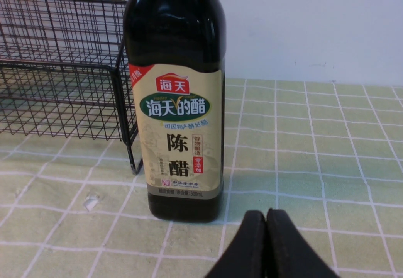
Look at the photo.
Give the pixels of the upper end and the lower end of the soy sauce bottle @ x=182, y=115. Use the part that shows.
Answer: x=171, y=0 and x=191, y=223
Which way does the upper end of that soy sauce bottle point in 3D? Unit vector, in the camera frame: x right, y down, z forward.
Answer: [-0.04, -0.81, -0.58]
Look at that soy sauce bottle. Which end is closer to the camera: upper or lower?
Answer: Upper.
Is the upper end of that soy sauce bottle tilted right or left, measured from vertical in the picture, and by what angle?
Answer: 5 degrees left.
